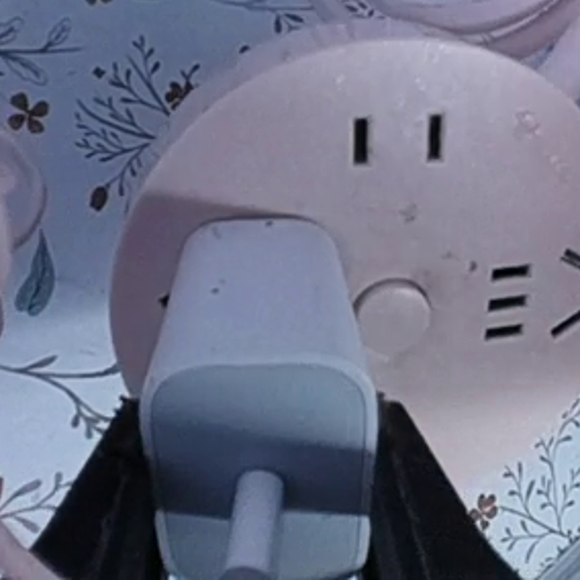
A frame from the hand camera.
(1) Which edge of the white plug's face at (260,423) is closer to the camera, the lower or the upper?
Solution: Upper
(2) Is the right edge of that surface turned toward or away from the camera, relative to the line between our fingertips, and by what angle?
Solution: 1° away
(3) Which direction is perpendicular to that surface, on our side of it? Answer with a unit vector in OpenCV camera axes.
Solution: (0.05, 0.42, -0.91)
